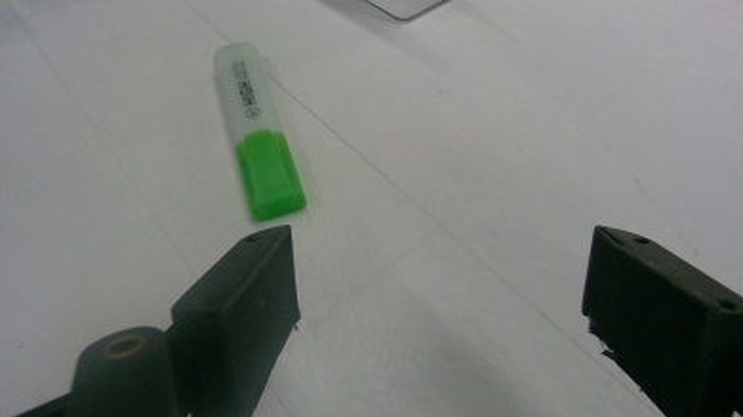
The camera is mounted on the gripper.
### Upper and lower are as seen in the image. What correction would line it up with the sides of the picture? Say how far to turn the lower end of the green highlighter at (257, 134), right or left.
turn it 18 deg left

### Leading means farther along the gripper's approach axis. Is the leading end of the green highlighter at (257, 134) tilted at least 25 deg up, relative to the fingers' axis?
yes

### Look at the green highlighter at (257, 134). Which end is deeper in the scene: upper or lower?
the upper end

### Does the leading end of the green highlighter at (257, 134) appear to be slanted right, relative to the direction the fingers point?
no

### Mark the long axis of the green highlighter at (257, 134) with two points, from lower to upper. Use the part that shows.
(282, 215) and (228, 45)

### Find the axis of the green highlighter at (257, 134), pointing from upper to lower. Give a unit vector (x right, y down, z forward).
(0.35, 0.74, -0.58)

